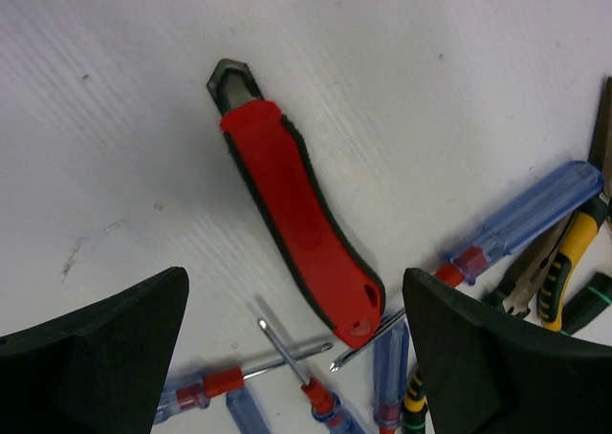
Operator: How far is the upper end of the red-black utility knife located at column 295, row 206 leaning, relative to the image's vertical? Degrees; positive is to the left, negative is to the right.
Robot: 28
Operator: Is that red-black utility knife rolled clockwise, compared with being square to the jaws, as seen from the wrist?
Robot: no
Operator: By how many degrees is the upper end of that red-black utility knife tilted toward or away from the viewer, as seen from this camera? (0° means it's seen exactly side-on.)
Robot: 20° toward
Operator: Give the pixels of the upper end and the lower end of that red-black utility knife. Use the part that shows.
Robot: column 218, row 61 and column 368, row 342
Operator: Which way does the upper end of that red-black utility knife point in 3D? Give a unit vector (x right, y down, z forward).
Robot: (-0.44, -0.84, -0.32)
